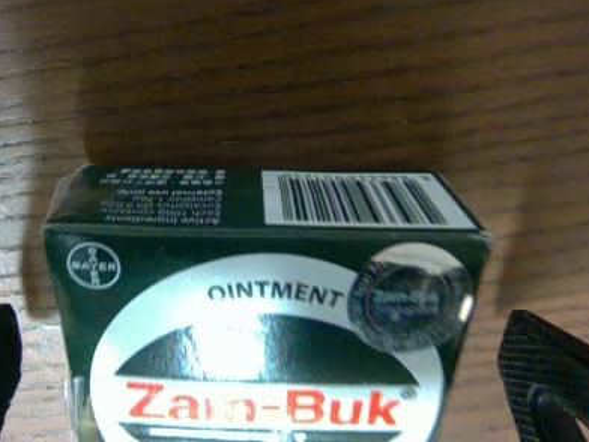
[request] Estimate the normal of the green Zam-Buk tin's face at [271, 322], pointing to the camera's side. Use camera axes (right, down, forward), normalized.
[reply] (0.07, 0.40, -0.91)
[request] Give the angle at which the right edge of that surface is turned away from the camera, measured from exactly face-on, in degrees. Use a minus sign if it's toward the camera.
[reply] 2
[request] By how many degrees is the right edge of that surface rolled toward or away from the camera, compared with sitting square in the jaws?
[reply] Away by 1°
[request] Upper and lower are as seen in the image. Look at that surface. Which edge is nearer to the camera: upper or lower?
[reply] Upper
